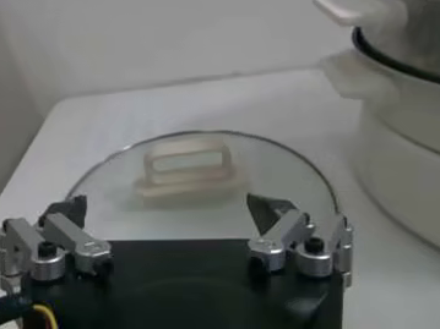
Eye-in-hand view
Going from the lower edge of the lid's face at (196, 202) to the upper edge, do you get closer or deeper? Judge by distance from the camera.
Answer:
Deeper
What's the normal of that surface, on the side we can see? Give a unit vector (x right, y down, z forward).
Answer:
(-0.06, -0.82, -0.57)
